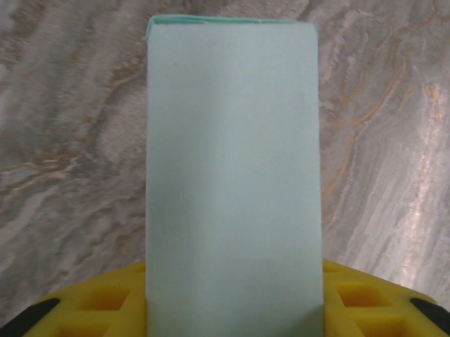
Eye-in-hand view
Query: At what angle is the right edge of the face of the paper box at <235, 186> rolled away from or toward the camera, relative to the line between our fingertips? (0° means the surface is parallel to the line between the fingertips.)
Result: 1° away from the camera
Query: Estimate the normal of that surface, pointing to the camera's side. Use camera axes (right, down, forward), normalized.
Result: (-0.01, -0.04, -1.00)
